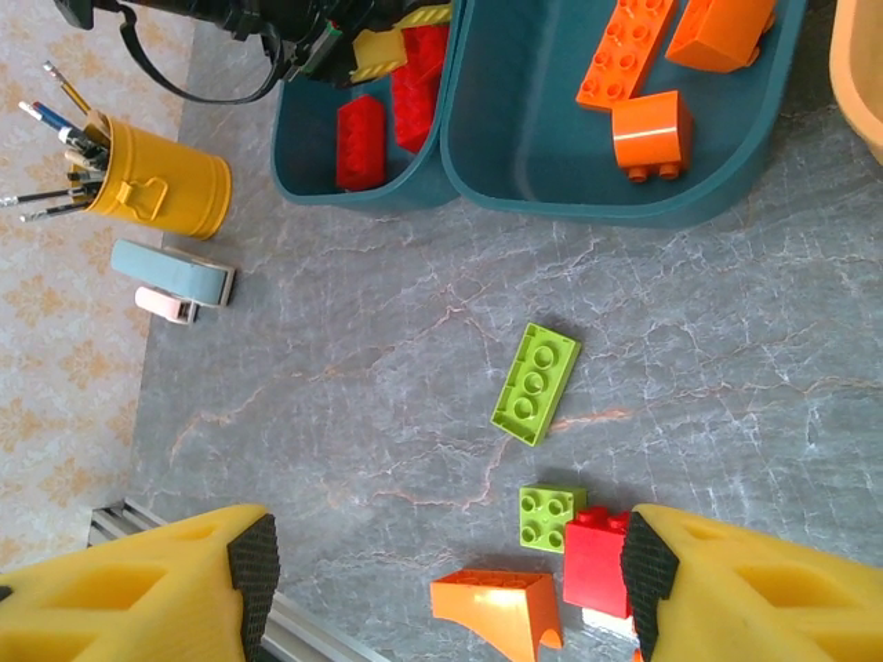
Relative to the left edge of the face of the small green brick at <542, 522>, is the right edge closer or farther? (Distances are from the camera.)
Closer

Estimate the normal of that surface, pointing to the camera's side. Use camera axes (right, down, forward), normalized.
x=-0.62, y=-0.14, z=-0.77

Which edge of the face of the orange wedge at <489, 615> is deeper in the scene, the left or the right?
The left edge

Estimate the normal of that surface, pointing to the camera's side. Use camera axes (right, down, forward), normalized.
x=-0.61, y=-0.09, z=-0.78

